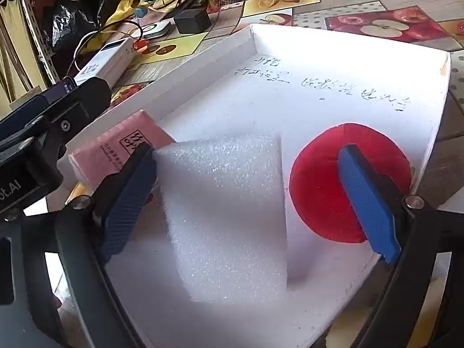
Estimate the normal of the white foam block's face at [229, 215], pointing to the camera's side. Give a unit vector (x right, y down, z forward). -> [-0.16, 0.29, -0.94]
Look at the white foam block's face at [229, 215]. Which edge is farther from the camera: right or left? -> left
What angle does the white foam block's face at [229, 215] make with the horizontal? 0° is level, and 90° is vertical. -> 55 degrees
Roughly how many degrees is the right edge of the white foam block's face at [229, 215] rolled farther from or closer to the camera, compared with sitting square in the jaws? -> closer by 6 degrees
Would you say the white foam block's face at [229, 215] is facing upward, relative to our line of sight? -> no
